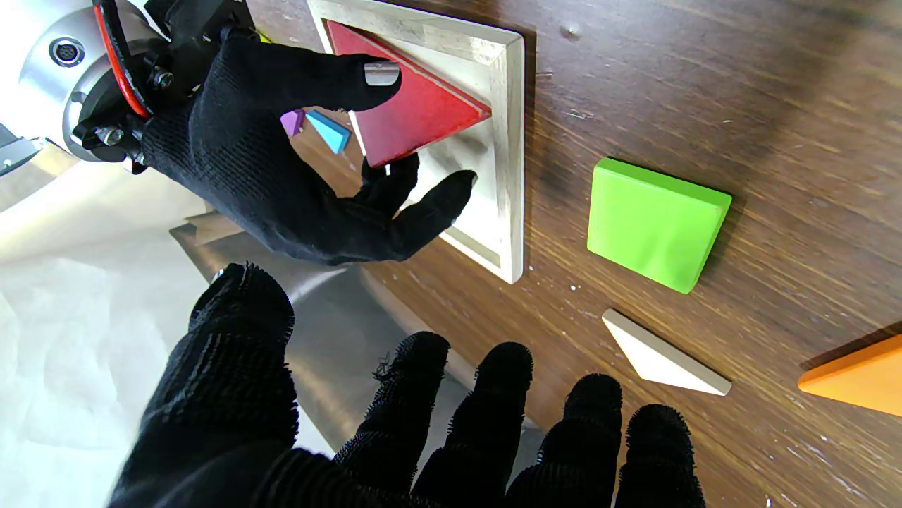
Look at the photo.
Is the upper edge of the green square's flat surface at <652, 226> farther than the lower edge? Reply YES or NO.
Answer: NO
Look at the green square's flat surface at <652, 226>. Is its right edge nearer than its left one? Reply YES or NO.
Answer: YES
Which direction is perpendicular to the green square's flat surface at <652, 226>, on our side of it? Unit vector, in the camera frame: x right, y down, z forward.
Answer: [-0.71, 0.60, -0.38]
